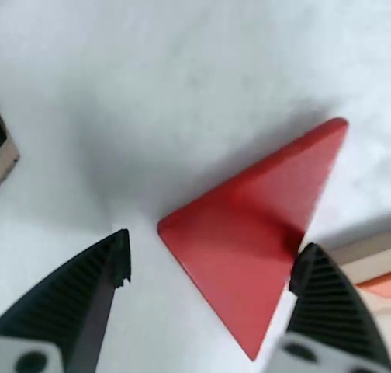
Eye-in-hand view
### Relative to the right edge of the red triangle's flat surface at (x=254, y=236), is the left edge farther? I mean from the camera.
no

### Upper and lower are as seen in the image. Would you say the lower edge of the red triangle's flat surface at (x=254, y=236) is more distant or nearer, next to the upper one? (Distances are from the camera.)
more distant

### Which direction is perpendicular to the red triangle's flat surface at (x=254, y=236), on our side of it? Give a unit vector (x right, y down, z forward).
x=0.11, y=0.39, z=-0.91

